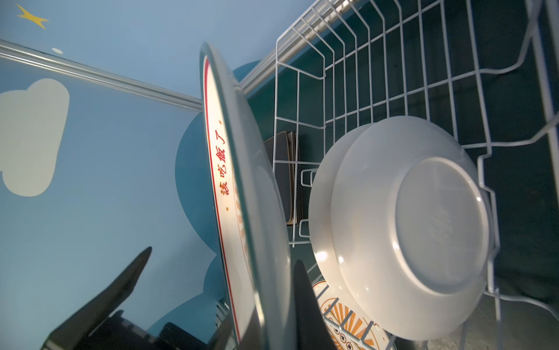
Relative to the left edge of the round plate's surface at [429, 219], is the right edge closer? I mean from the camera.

No

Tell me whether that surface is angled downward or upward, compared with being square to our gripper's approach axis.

Upward

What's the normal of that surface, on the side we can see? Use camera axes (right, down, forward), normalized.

x=0.24, y=-0.10, z=-0.96

